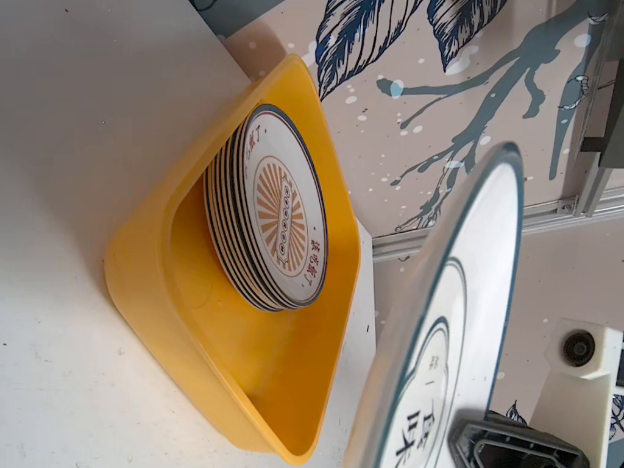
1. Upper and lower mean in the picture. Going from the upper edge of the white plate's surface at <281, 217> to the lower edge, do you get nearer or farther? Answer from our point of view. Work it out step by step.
Normal (right, down, forward): [0.90, -0.18, -0.39]
Result: nearer
